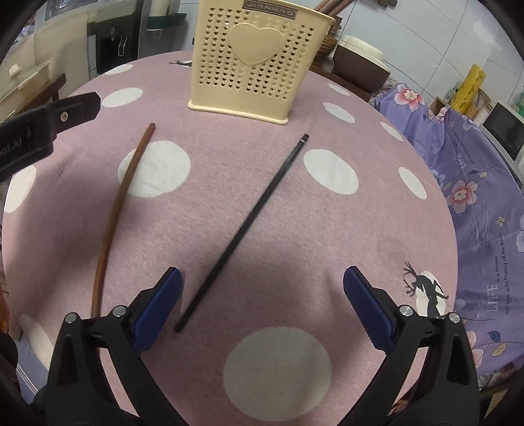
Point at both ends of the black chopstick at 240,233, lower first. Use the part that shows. 176,332 and 307,134
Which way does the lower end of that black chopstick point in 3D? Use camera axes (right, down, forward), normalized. (-0.43, 0.68, -0.59)
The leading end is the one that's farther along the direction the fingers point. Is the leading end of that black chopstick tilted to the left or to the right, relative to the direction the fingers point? to the right
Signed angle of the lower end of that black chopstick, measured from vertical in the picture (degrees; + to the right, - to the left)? -34
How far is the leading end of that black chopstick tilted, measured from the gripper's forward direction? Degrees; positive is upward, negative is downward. 34
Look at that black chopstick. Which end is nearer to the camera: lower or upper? the lower end
